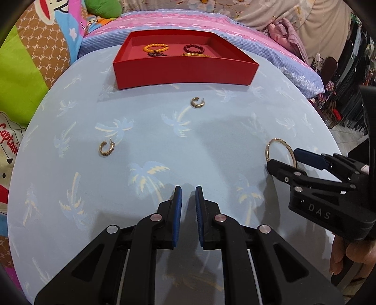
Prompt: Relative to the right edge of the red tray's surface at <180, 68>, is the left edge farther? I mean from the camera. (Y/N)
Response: N

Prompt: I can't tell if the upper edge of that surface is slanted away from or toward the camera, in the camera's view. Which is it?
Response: toward

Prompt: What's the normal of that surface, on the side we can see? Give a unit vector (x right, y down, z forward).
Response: [0.21, 0.87, -0.44]

